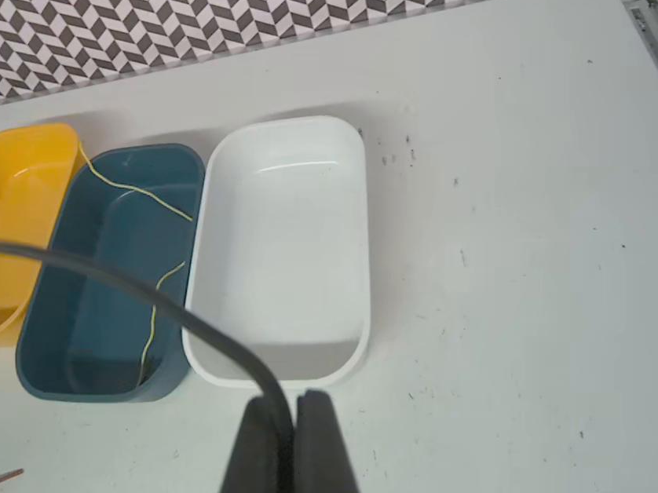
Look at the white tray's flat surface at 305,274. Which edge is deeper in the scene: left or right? Left.
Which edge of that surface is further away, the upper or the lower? Upper.
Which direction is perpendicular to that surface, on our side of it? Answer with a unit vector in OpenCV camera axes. [-0.21, -0.41, -0.89]
